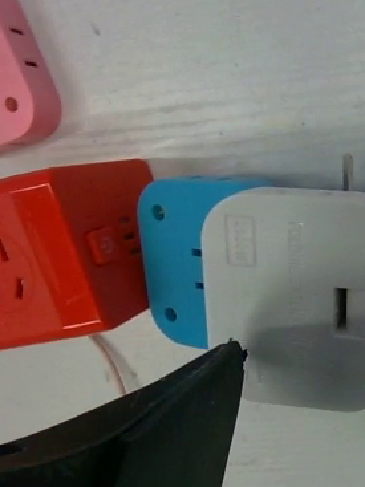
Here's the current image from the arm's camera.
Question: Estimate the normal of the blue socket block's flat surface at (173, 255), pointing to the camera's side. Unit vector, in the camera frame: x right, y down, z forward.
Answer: (-0.58, 0.23, -0.78)

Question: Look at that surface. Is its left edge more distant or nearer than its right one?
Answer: more distant

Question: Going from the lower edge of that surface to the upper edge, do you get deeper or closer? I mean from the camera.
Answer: closer

